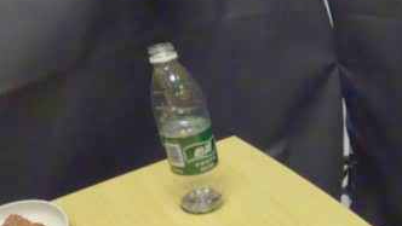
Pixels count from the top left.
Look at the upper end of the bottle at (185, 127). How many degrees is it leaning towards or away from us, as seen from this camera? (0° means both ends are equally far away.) 11 degrees towards.
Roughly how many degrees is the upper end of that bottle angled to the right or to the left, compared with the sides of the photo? 13 degrees left.
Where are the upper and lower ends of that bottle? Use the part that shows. (161, 43) and (202, 213)
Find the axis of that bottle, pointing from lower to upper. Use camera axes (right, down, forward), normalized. (-0.18, -0.97, -0.15)
